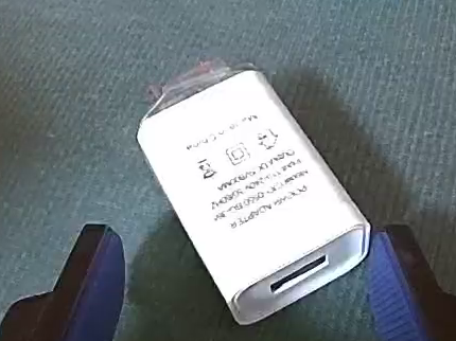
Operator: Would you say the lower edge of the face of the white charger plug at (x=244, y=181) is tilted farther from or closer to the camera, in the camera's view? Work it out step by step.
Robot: Normal (right, down, forward): [-0.16, -0.51, -0.84]
Result: closer
